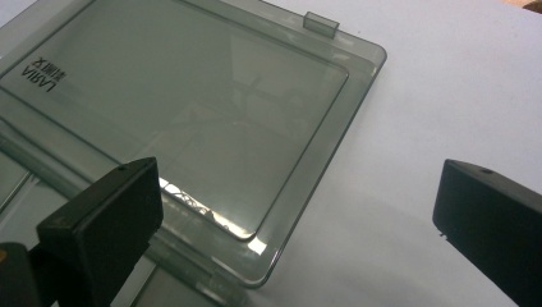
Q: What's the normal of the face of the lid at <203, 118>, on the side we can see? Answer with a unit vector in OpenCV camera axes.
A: [-0.09, -0.29, -0.95]
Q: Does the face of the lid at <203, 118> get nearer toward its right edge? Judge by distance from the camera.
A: Yes.
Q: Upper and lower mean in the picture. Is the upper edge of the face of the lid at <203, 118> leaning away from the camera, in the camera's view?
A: Yes.
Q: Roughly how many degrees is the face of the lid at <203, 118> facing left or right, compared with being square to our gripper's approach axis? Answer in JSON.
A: {"direction": "left", "degrees": 7}
